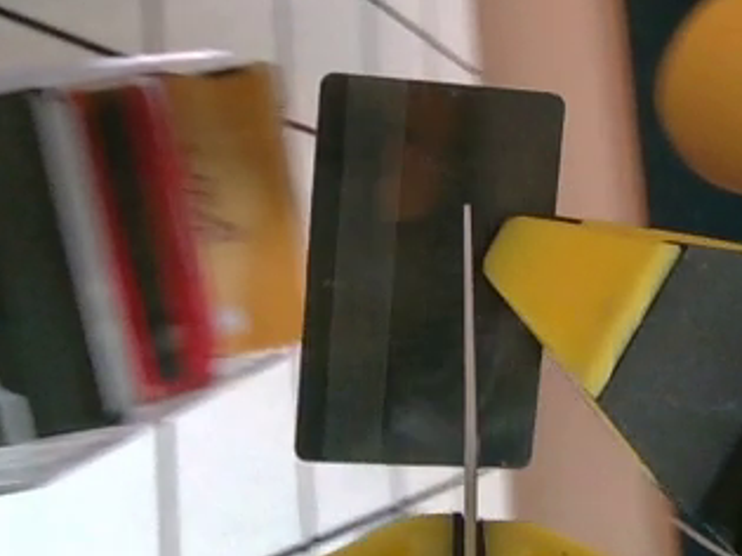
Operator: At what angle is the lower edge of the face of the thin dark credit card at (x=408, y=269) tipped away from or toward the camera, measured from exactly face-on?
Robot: Away by 5°.
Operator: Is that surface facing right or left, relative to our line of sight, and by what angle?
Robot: Right by 4°.
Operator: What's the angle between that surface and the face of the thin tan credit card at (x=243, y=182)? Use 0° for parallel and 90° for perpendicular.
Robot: 4°.
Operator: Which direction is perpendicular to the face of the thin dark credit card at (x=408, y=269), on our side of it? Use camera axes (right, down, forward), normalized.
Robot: [0.03, 0.09, -1.00]
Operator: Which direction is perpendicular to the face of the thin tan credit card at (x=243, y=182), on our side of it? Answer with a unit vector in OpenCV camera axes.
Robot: [0.08, 0.12, -0.99]
